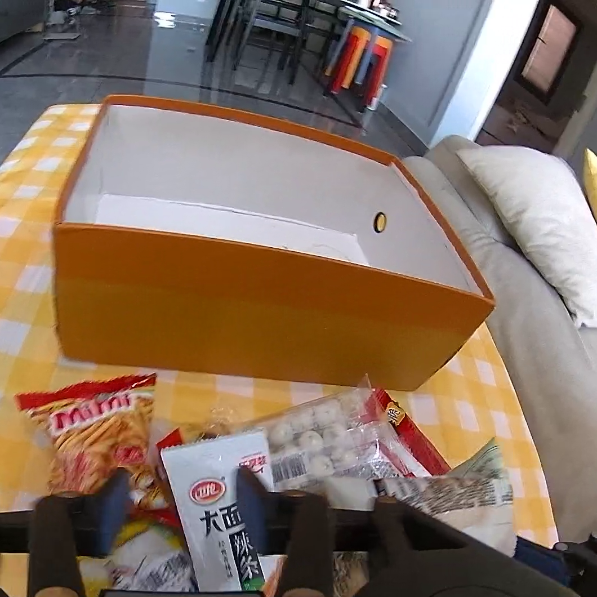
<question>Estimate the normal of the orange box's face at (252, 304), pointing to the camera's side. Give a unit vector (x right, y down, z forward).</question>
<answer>x=0.18, y=0.71, z=-0.68</answer>
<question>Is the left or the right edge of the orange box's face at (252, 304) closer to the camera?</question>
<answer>The left edge.</answer>
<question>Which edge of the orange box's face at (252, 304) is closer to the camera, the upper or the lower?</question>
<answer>The upper edge.</answer>
